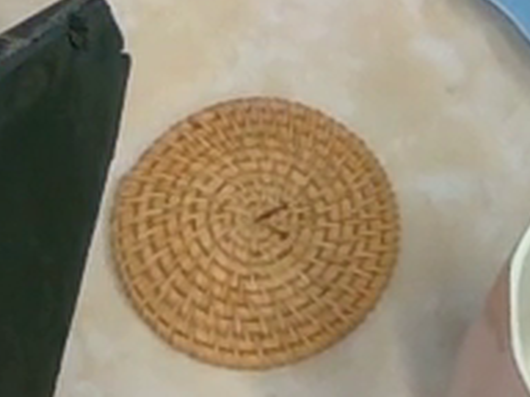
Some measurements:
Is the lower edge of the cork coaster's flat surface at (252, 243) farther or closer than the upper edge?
Closer

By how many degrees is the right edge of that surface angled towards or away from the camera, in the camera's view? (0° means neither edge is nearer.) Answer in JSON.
{"direction": "away", "degrees": 6}

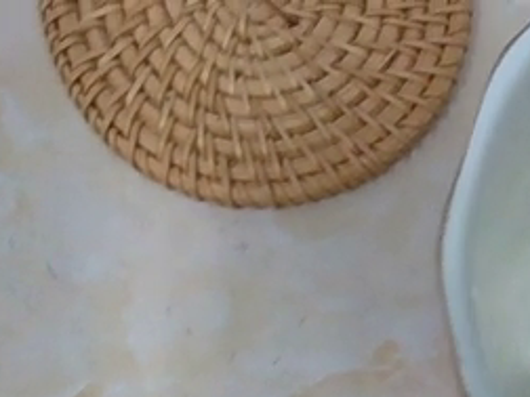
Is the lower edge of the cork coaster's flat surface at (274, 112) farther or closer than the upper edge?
Closer

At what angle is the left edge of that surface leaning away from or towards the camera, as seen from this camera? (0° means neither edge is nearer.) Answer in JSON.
{"direction": "away", "degrees": 7}

